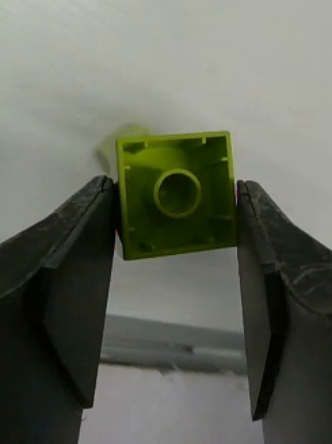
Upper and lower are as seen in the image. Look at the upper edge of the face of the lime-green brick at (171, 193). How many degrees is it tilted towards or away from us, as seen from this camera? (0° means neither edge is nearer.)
4 deg away
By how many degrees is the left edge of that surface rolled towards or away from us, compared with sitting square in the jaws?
8 deg towards
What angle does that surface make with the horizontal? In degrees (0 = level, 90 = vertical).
40 deg
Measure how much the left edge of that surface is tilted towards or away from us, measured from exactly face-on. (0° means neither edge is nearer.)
5 deg towards
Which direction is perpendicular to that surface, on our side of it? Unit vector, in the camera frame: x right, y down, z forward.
[0.08, -0.01, -1.00]
